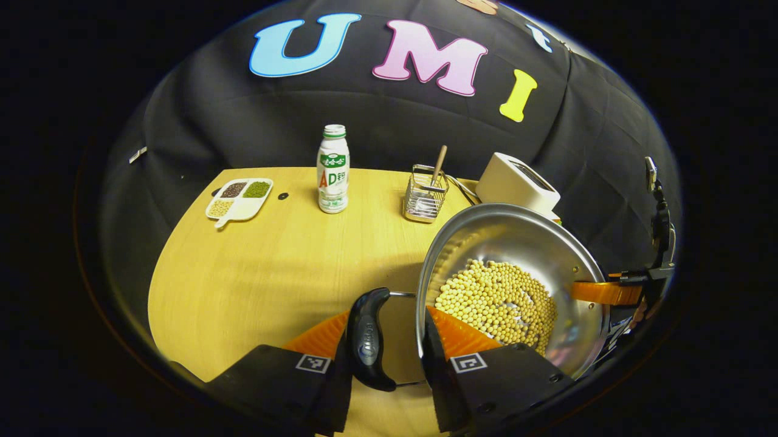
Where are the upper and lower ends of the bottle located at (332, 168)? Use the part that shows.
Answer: (335, 124) and (332, 213)
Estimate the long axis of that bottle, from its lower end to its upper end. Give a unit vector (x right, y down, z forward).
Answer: [0.16, -0.79, -0.59]
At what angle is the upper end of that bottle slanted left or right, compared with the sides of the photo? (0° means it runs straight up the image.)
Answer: Right by 2°
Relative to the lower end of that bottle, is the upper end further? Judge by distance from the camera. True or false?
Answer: False
